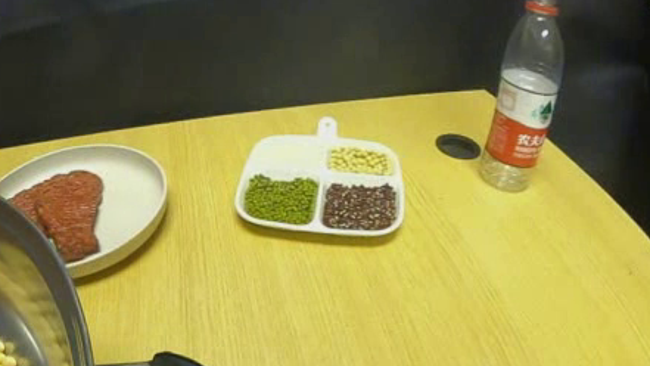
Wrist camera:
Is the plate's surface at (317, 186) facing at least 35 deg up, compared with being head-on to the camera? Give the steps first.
Normal (right, down, forward): [0.02, -0.77, -0.64]
Result: yes
